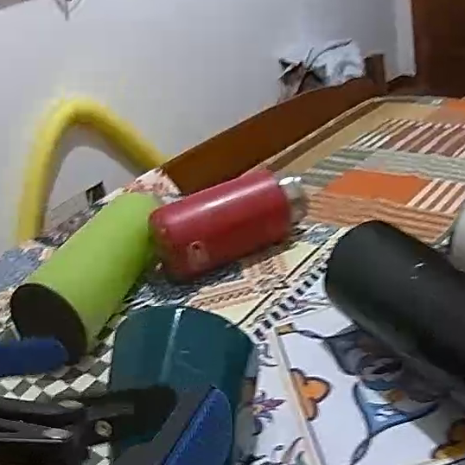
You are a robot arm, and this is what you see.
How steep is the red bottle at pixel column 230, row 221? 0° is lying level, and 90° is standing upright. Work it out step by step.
Ends: left column 158, row 254; right column 303, row 190
Axis, right to left (right, down, forward): x=-0.88, y=0.39, z=-0.28
Up: x=-0.20, y=-0.89, z=-0.40
Result: 3 deg

